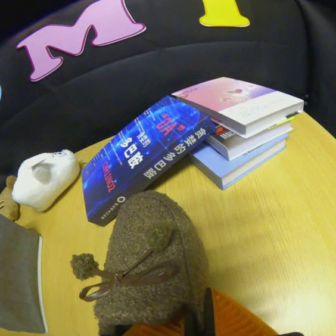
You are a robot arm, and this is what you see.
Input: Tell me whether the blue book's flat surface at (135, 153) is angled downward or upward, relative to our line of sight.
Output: Up.
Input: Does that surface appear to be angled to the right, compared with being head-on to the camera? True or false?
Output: False.
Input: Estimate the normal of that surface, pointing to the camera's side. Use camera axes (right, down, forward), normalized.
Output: [-0.55, -0.51, -0.67]
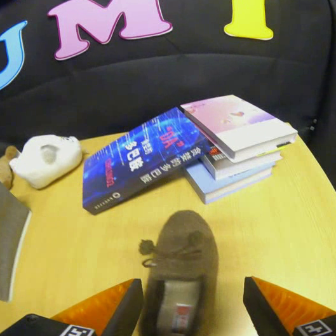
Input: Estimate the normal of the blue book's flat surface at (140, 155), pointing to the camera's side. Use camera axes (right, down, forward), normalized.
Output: [-0.42, -0.62, -0.66]
